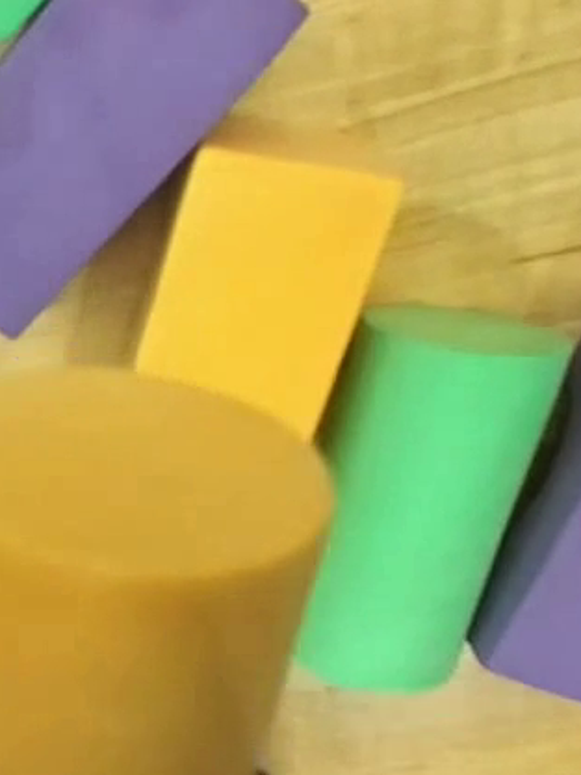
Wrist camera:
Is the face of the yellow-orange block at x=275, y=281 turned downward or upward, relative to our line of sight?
down

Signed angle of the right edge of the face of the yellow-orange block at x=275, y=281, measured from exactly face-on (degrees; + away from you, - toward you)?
6

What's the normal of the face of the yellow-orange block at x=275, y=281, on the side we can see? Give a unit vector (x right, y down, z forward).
(0.11, 0.35, -0.93)

